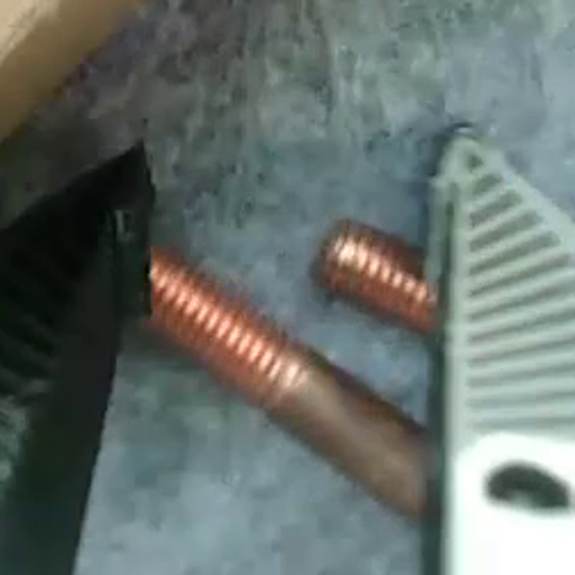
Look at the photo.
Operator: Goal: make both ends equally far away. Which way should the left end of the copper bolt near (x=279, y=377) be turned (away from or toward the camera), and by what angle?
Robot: Turn it 6 deg away from the camera.
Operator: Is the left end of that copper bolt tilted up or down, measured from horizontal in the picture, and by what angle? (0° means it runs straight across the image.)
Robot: 36 deg up.
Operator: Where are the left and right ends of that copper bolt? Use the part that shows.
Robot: (x=136, y=273) and (x=434, y=491)
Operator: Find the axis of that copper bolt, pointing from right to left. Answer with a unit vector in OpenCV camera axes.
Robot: x=-0.82, y=-0.57, z=-0.06
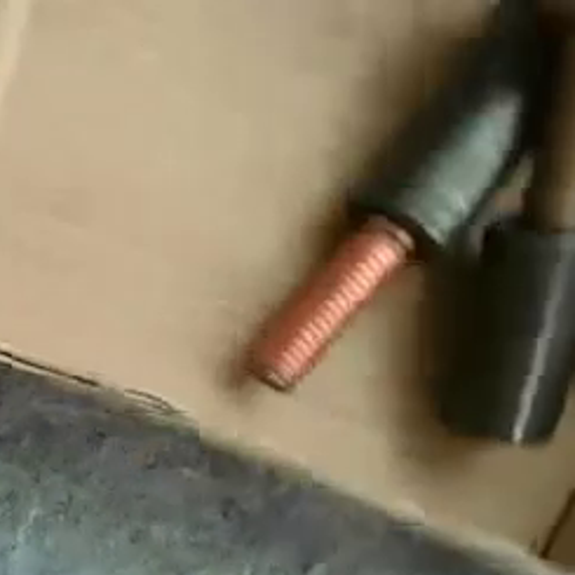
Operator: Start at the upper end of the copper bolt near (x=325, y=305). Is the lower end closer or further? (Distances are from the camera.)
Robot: Closer.
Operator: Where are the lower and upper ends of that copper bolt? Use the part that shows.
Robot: (x=257, y=378) and (x=398, y=225)
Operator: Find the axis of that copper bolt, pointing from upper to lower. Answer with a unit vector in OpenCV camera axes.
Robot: x=-0.57, y=0.66, z=-0.50
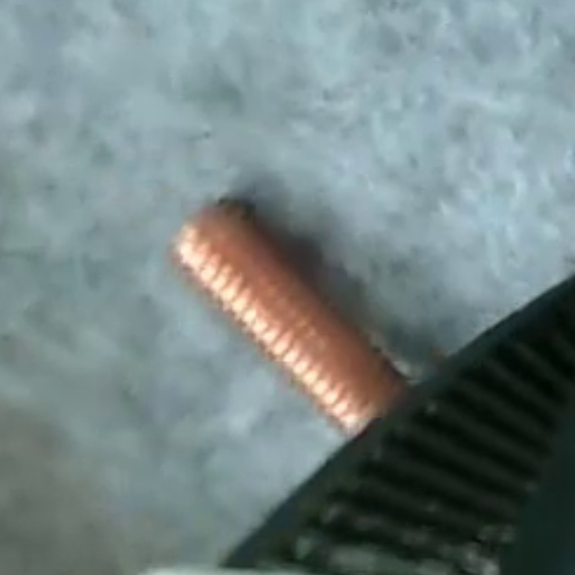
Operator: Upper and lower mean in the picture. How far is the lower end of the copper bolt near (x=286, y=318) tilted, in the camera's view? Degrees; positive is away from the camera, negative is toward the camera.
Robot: -2
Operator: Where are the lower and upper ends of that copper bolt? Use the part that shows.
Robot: (x=378, y=413) and (x=191, y=220)
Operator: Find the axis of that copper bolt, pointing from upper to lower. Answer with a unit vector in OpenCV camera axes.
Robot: x=0.67, y=0.74, z=-0.05
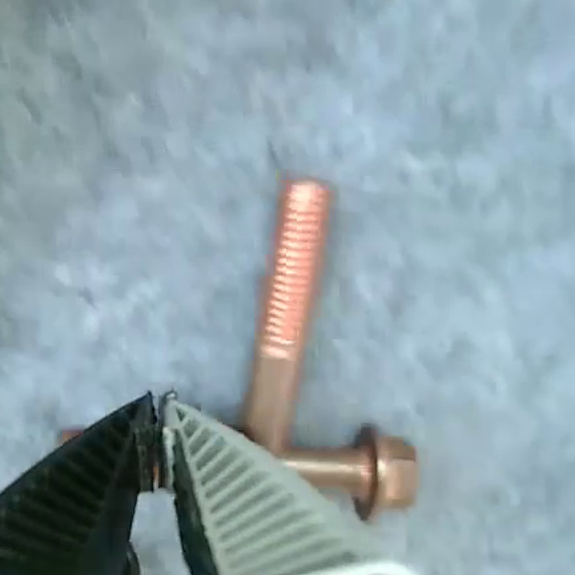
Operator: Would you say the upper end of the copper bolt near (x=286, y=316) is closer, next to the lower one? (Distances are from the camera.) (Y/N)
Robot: Y
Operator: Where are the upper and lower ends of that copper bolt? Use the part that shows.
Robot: (x=310, y=179) and (x=263, y=450)
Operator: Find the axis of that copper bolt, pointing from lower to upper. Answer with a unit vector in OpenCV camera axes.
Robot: x=0.15, y=-0.89, z=-0.43
